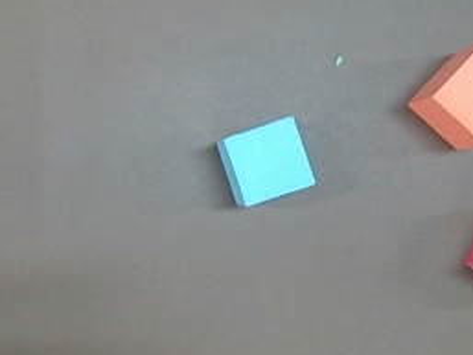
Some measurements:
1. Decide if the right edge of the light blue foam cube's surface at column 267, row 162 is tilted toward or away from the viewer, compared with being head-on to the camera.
Away.
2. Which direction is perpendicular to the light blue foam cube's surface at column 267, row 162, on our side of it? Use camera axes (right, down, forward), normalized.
x=0.12, y=-0.02, z=-0.99
